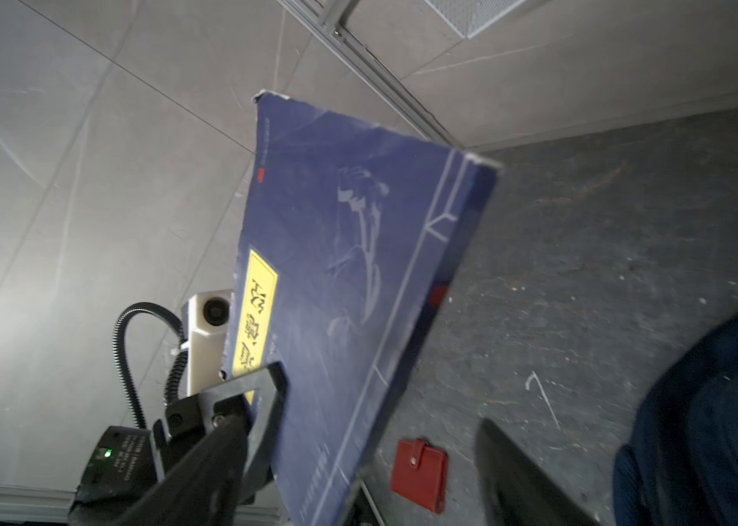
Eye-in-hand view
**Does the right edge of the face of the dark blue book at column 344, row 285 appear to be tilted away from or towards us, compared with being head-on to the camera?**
towards

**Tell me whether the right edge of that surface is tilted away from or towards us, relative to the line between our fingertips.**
towards

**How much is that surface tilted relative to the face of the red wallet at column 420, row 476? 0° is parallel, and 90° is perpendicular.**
33 degrees

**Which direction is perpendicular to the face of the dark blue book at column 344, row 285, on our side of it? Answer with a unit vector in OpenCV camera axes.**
(-0.73, 0.06, -0.68)

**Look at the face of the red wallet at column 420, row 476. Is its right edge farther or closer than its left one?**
closer

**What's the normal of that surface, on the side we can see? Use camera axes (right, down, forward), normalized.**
(-0.75, -0.47, -0.47)

